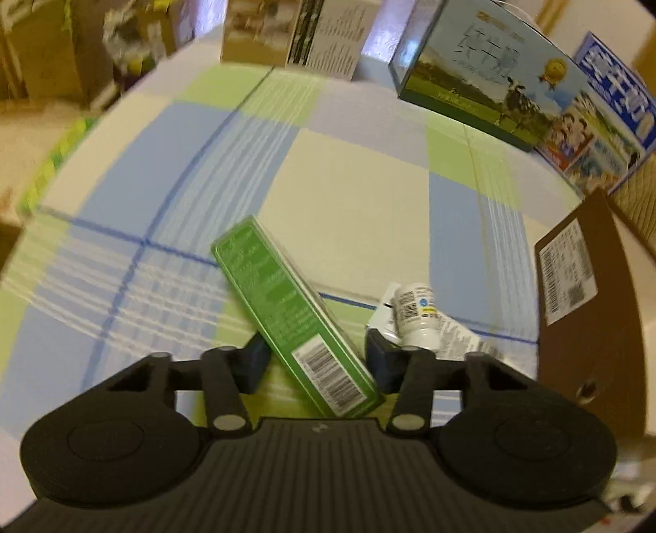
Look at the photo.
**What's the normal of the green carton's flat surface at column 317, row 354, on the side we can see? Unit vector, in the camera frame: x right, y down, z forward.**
x=-0.09, y=-0.31, z=-0.95

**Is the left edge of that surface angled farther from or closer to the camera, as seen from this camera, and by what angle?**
farther by 7°

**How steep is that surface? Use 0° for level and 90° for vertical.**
23°

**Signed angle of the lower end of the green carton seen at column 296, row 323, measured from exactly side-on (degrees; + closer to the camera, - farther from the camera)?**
17

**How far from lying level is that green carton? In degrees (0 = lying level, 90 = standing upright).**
6°

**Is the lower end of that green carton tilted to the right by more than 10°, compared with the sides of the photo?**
yep

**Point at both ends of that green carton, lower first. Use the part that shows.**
column 363, row 416 and column 233, row 226

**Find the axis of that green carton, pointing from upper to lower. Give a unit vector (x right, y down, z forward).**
x=0.58, y=0.74, z=-0.34

